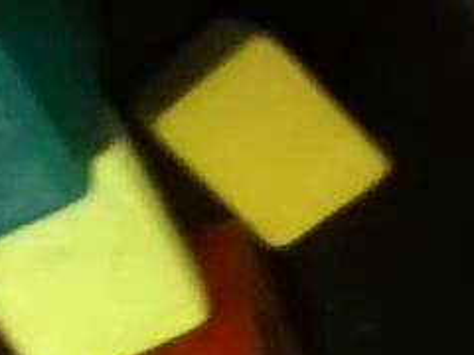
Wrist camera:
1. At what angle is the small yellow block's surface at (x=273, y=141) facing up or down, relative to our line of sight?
Down by 28°
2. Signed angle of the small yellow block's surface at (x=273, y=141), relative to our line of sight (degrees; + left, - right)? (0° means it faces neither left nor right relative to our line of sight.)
10
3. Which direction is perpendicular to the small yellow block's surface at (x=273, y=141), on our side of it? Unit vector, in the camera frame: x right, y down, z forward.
(-0.17, 0.48, -0.86)
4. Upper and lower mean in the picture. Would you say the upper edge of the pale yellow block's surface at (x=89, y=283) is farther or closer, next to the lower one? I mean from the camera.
Closer
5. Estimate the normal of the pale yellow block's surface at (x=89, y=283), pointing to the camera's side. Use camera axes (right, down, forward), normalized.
(0.11, 0.47, -0.88)
